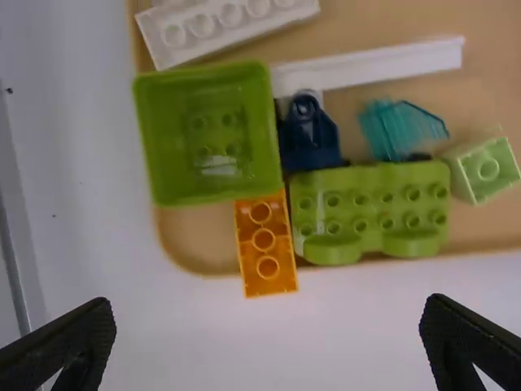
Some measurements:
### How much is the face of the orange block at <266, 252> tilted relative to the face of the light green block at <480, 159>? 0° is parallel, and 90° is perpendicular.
12 degrees.

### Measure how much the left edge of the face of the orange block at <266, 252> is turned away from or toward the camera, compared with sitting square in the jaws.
2 degrees toward.

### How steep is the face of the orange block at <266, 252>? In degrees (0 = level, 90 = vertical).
11 degrees.

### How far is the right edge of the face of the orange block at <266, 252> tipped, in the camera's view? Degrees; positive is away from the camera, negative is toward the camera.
2

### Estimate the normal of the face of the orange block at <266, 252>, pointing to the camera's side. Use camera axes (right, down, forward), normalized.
(0.01, -0.03, -1.00)

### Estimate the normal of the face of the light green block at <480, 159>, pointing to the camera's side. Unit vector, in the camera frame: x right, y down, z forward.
(0.01, 0.18, -0.98)

